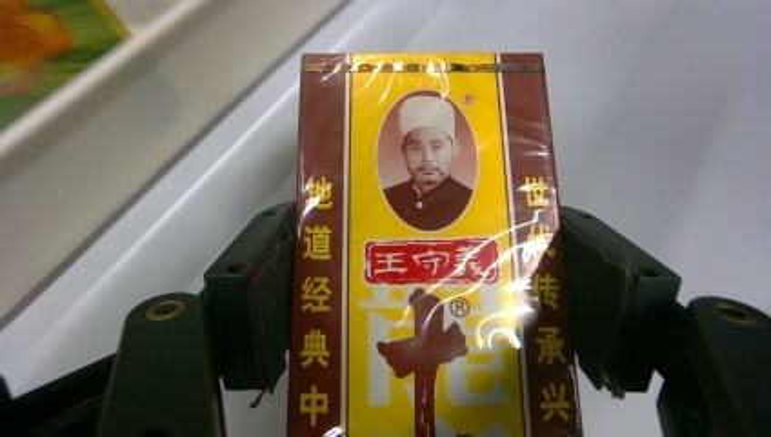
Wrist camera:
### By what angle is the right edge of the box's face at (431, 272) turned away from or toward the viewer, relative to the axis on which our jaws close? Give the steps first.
Normal (right, down, forward): [0.01, -0.23, -0.97]
Line between the fingertips: [1.00, 0.00, 0.00]
Result: Away by 1°

